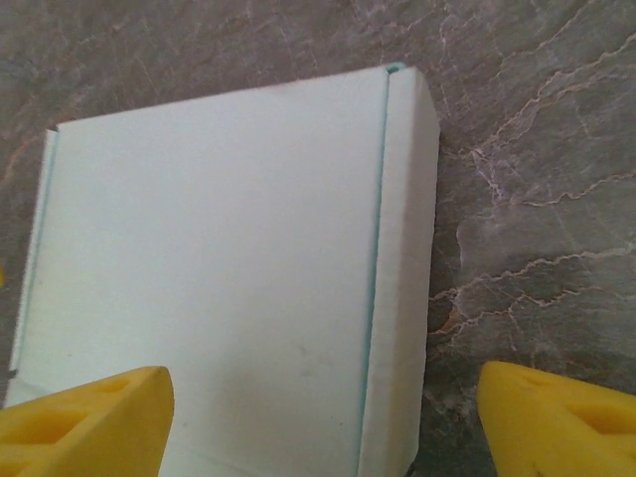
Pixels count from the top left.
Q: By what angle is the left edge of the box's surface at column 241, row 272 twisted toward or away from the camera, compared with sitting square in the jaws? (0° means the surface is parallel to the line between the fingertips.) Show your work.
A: Normal (right, down, forward): [-0.44, -0.10, -0.89]
Line between the fingertips: [1.00, 0.00, -0.01]
Result: away by 26°
